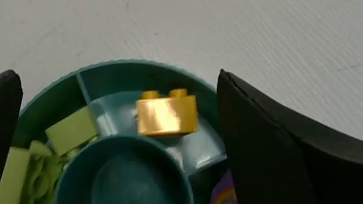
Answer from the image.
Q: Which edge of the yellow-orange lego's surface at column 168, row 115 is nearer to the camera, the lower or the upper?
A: The lower edge.
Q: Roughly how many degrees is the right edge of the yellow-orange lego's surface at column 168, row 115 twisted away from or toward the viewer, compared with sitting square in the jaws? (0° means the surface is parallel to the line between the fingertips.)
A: 0°.
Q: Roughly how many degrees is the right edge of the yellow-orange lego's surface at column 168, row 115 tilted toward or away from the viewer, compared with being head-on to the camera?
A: 5° away from the viewer.
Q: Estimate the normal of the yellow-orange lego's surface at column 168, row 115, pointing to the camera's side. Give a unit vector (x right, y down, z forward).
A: [0.11, -0.26, -0.96]
